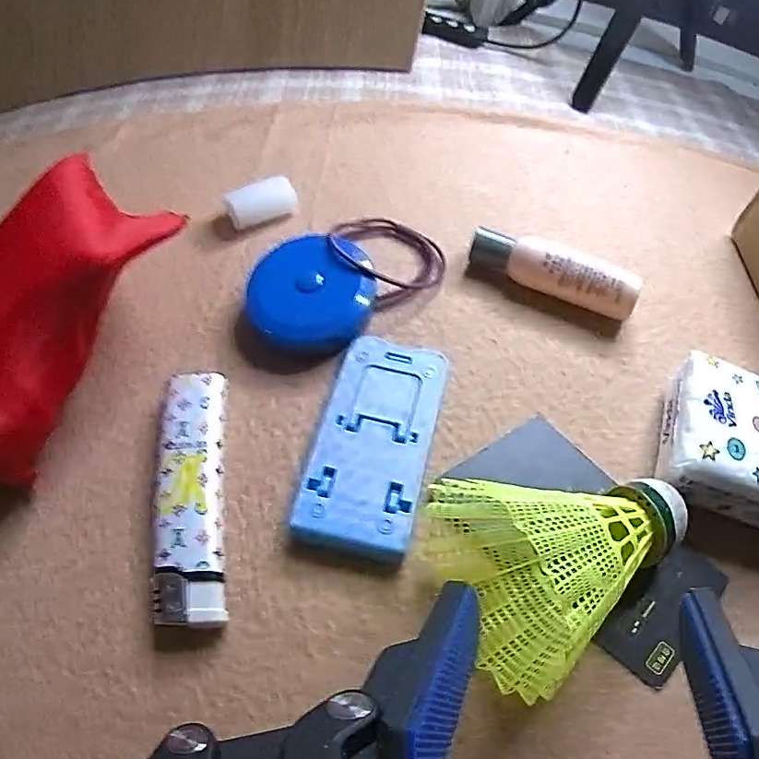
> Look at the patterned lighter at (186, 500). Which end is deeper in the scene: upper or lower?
the upper end
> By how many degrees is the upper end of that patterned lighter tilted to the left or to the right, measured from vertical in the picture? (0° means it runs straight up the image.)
to the right by 1°
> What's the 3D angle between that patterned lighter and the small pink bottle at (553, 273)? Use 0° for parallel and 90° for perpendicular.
61°
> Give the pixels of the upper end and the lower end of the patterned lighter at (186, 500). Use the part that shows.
(195, 370) and (190, 630)
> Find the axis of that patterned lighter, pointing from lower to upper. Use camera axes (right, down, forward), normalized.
x=-0.07, y=-0.84, z=0.54
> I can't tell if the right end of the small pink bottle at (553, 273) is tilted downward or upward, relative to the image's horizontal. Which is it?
downward
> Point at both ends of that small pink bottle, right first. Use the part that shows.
(636, 304) and (469, 243)
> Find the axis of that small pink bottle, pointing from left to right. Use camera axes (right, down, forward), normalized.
x=0.91, y=0.33, z=-0.25
